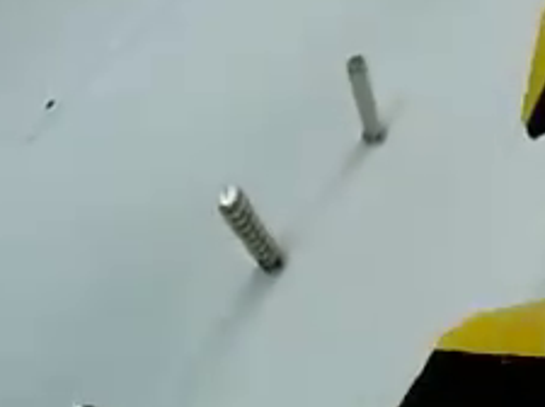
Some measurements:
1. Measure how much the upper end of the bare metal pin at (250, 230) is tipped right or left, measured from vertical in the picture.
35 degrees left
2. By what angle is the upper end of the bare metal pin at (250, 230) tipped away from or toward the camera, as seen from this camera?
48 degrees toward
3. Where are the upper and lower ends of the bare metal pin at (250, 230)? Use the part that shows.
(223, 189) and (279, 270)
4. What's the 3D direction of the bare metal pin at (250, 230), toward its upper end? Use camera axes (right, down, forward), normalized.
(-0.36, -0.59, -0.72)
